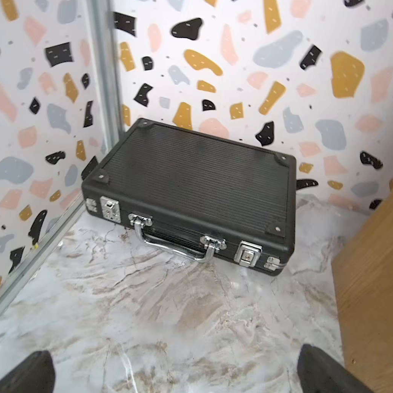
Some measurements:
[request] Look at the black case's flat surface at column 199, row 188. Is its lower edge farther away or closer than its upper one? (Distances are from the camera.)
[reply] closer
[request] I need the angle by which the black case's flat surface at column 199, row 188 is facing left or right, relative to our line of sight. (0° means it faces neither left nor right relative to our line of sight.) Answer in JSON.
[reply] {"direction": "right", "degrees": 9}
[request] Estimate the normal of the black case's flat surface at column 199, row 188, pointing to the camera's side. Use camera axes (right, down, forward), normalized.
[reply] (0.10, -0.73, -0.67)
